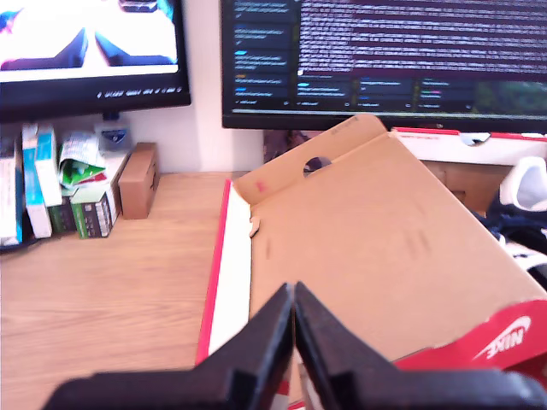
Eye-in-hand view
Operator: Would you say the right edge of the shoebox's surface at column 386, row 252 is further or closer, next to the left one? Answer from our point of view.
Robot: Closer.
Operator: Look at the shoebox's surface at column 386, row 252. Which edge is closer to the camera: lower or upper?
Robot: Lower.
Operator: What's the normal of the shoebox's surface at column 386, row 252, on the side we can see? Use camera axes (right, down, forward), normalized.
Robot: [-0.51, -0.72, -0.46]
